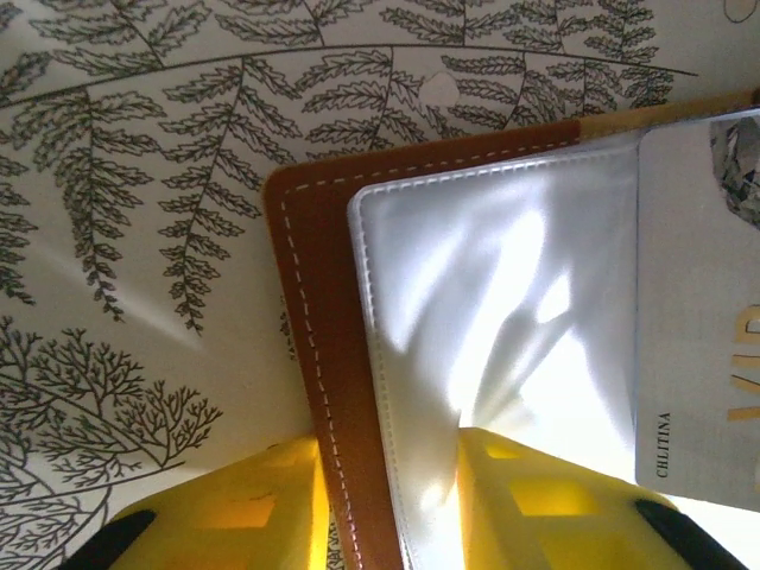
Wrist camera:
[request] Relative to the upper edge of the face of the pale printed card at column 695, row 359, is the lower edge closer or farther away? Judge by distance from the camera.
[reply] farther away
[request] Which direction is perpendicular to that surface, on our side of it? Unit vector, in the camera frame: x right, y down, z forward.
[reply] (-0.58, 0.25, -0.77)
